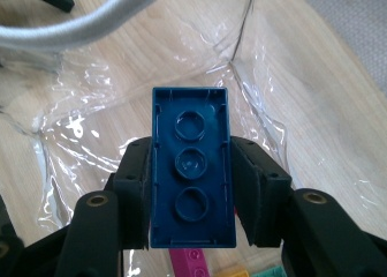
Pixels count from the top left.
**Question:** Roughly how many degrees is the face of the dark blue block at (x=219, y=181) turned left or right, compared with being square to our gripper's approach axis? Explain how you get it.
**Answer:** Normal (right, down, forward): (0.07, -0.25, -0.97)
Fingers: (-0.10, -0.31, 0.95)
Result: 2° left

